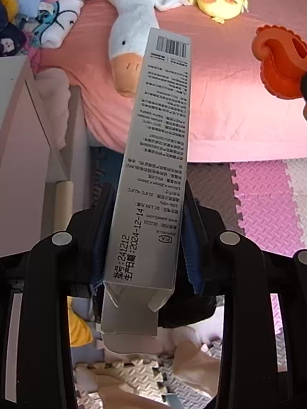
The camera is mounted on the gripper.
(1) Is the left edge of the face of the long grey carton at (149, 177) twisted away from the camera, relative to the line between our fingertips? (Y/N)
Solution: N
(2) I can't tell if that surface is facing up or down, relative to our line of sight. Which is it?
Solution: Up.
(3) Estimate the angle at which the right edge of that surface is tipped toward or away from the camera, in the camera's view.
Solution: Away from the camera by 14 deg.
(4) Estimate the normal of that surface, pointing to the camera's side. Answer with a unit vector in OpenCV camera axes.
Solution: (0.25, -0.21, -0.94)
